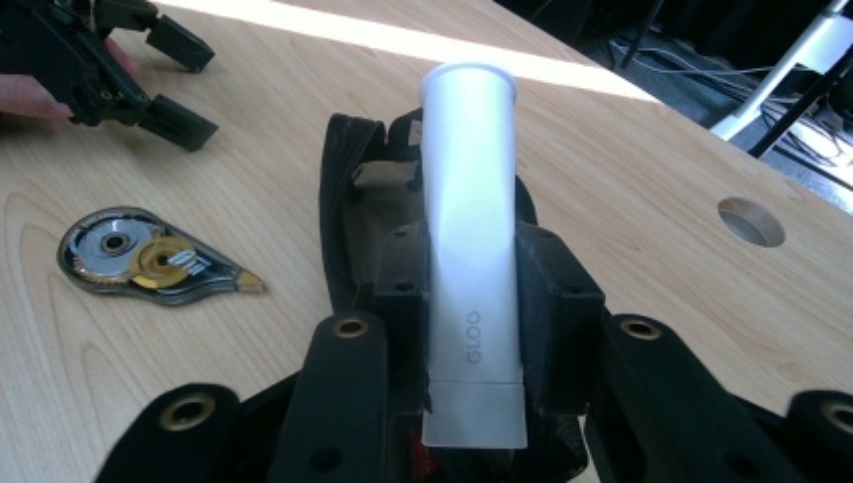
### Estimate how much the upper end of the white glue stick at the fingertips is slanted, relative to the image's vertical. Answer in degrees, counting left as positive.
1

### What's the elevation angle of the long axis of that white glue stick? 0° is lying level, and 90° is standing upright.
21°

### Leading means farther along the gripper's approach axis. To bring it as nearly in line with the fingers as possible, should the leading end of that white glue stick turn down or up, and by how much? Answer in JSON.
{"turn": "down", "degrees": 56}

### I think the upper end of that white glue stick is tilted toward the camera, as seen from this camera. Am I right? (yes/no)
no

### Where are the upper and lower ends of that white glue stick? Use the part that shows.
(470,63) and (475,447)

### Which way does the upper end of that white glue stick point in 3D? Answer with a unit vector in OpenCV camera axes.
(0.02, -0.96, 0.29)

